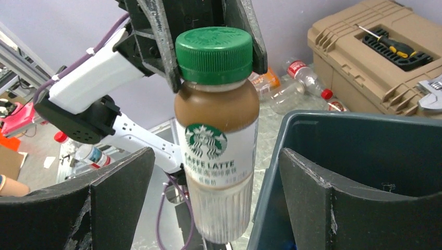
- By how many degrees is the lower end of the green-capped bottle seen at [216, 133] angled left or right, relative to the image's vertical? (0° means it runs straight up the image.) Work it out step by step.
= Ends: lower [221, 243]; upper [212, 27]
Result: right by 2 degrees
